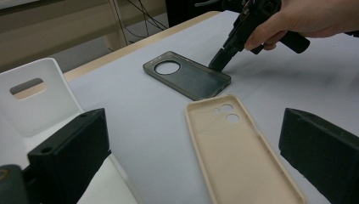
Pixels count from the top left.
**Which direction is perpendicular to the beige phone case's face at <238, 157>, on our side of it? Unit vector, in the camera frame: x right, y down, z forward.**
[-0.11, -0.76, -0.65]

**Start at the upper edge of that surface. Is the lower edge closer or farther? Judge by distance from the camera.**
closer

